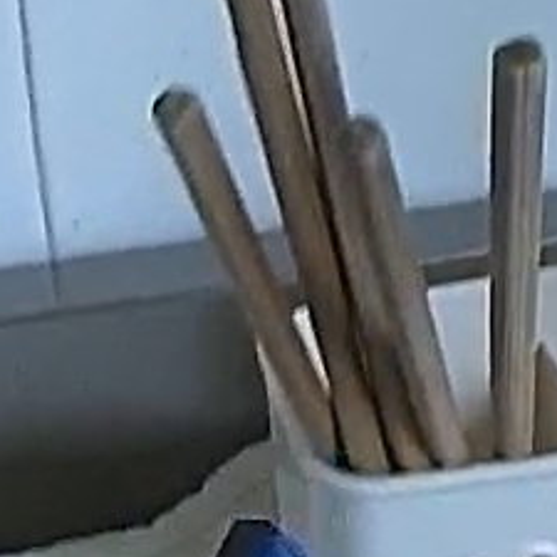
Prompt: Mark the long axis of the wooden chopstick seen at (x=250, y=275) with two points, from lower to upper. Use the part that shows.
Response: (x=337, y=461) and (x=168, y=88)

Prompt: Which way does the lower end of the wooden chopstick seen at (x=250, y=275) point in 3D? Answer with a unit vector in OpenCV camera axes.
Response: [0.26, 0.59, 0.77]

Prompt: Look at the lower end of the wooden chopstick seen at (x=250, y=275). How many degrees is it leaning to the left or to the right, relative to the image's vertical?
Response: right by 24 degrees

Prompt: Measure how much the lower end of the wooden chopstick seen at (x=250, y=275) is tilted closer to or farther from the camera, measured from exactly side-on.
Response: farther by 51 degrees

